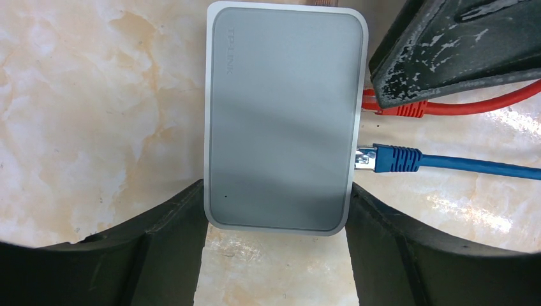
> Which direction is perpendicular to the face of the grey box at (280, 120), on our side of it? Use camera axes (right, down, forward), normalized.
(-0.03, 0.18, -0.98)
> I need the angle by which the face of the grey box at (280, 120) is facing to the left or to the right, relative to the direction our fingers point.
1 degree to the left
